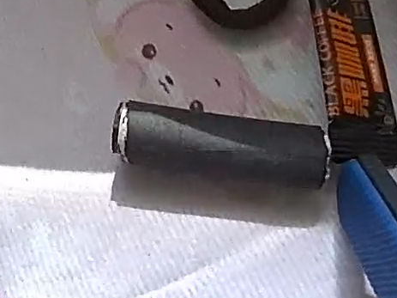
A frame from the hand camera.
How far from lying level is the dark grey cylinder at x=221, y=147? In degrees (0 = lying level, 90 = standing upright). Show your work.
Ends: right x=330, y=159; left x=112, y=131
Axis, left to right (right, down, forward): (0.99, 0.14, -0.02)
Up: (-0.02, -0.32, -0.95)
Result: 3°.
